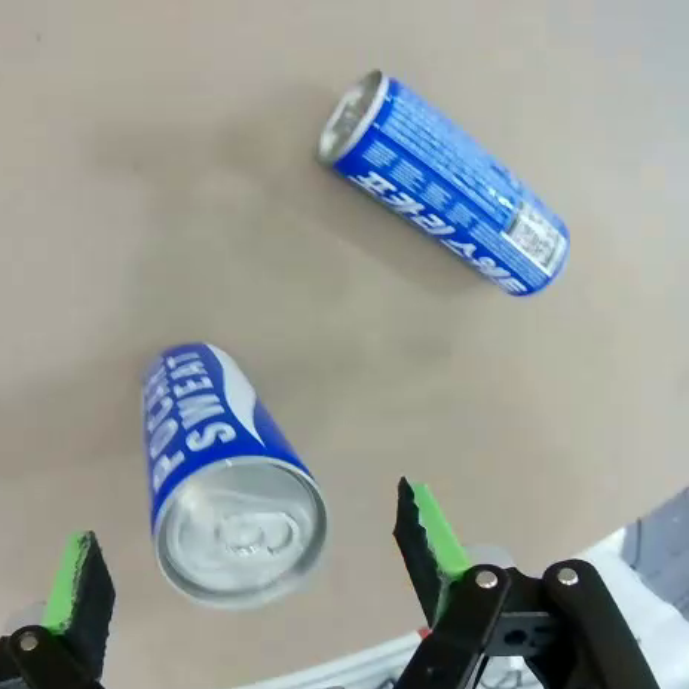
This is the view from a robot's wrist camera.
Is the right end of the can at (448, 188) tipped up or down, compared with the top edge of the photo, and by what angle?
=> Down by 39 deg.
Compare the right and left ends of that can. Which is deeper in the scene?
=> Right.
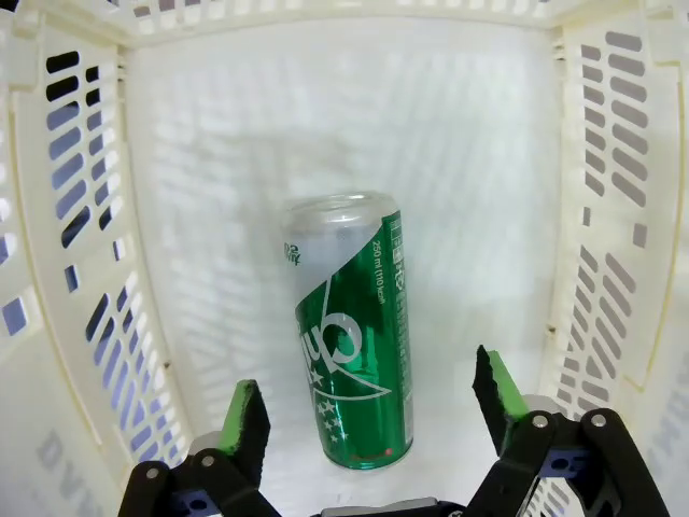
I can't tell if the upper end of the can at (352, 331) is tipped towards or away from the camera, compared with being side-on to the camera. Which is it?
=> Towards.
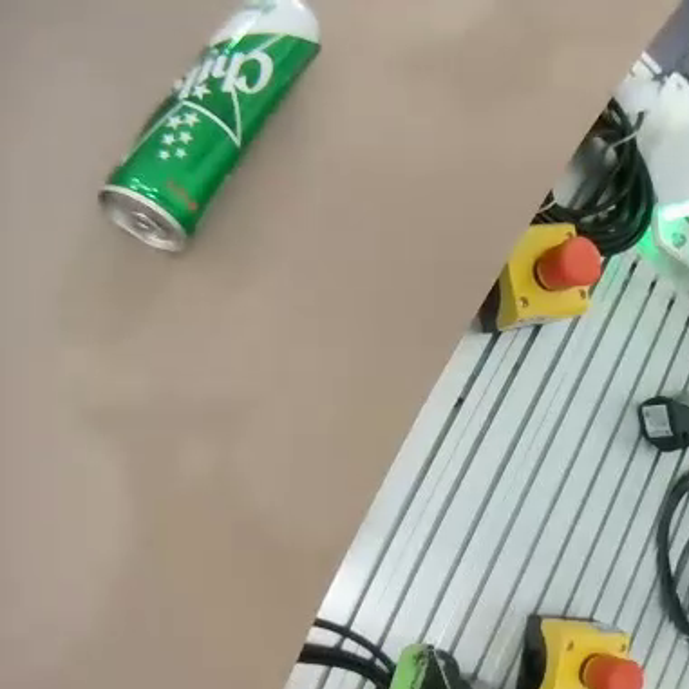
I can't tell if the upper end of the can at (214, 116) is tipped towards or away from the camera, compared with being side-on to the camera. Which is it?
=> Away.
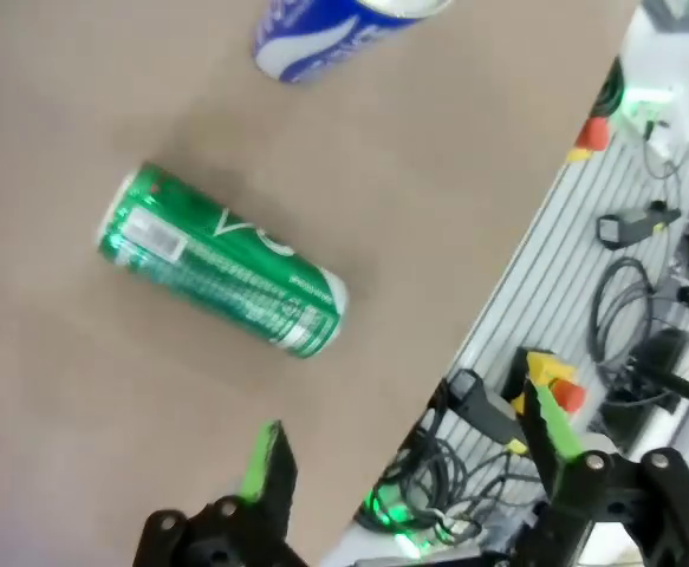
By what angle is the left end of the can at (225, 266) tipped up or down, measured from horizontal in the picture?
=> Up by 30 deg.
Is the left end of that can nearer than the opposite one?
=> Yes.
